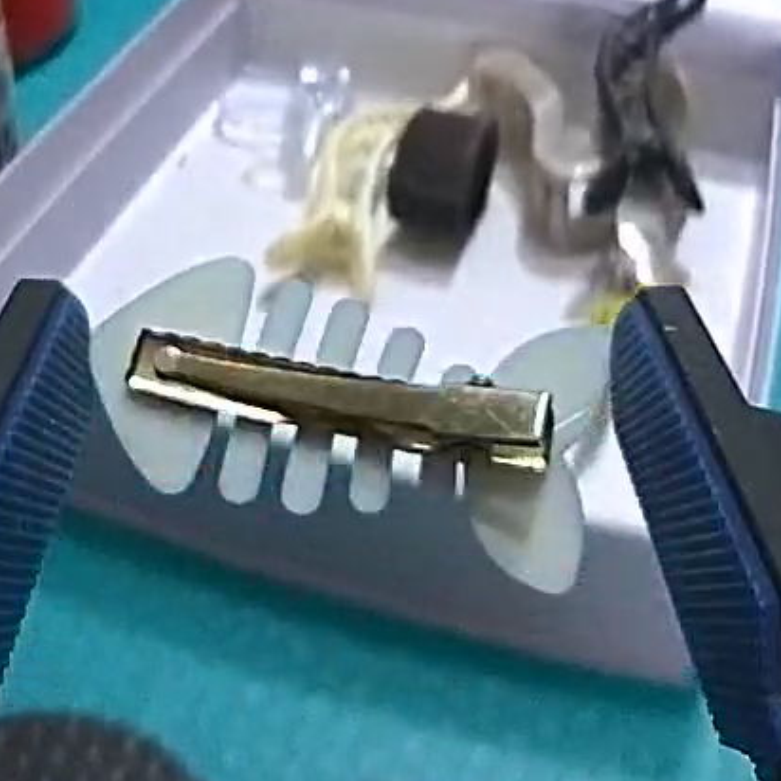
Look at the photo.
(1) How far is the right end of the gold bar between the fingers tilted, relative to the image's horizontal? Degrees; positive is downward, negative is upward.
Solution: 10
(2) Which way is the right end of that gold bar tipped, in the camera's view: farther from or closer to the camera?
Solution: Closer
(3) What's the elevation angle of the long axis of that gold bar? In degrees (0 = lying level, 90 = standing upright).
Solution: 2 deg
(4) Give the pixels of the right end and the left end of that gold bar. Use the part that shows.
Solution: column 552, row 436 and column 130, row 359
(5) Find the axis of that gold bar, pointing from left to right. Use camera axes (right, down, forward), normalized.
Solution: [0.98, 0.18, -0.10]
